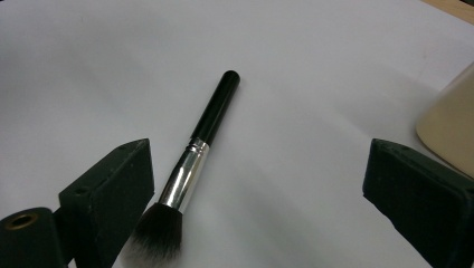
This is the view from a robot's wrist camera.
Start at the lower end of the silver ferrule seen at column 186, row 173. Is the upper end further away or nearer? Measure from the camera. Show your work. Ends: upper column 201, row 140; lower column 170, row 208
Axis, lower to upper (right, down, forward): (0.28, -0.79, 0.55)
Result: further away
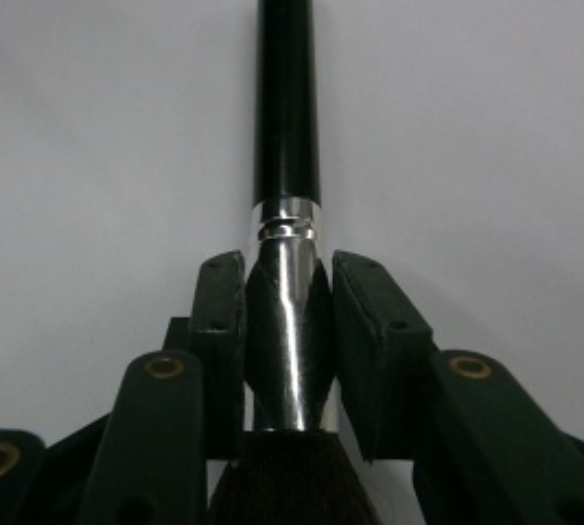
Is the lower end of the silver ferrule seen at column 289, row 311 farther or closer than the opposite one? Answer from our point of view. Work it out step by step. Ends: lower column 290, row 430; upper column 288, row 197
Axis, upper to lower (right, down, forward): (0.01, 0.93, -0.36)
Result: closer
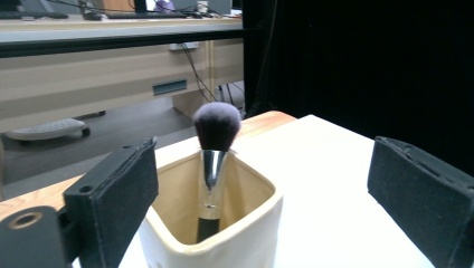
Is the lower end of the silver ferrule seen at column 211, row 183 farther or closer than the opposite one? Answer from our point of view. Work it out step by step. Ends: lower column 209, row 218; upper column 213, row 150
Axis, upper to lower (right, down, forward): (-0.07, 0.99, 0.10)
Result: farther
